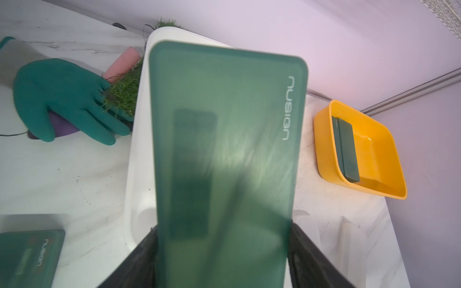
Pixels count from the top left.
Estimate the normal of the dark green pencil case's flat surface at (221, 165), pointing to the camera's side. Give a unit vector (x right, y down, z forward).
[0.16, 0.15, -0.97]
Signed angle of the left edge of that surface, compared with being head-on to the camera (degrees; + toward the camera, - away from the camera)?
6
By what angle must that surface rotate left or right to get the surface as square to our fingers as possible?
turn it 9 degrees left
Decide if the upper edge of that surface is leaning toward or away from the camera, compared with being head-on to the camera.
toward
